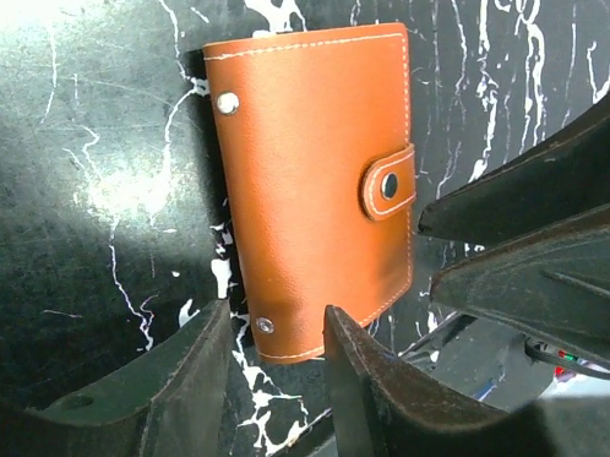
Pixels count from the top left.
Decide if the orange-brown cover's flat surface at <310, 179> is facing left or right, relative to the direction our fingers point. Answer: right
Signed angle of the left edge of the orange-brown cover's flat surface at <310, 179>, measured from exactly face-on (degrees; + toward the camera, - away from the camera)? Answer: 38
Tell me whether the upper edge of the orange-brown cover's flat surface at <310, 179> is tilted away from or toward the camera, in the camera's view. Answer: toward
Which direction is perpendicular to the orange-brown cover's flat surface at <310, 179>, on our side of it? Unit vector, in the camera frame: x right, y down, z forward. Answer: [0.59, 0.21, -0.78]
